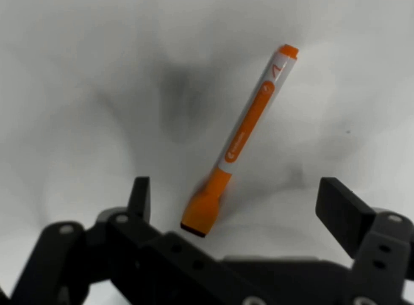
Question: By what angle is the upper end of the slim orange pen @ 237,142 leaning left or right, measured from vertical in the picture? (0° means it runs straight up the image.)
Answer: Right by 28 degrees.

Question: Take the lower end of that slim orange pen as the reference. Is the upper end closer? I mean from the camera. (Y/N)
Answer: Y

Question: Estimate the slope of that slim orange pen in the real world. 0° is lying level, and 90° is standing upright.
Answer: 6 degrees.

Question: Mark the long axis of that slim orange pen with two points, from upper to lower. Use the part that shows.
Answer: 289,45 and 190,232

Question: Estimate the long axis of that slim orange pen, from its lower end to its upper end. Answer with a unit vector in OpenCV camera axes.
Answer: (0.44, -0.87, -0.20)

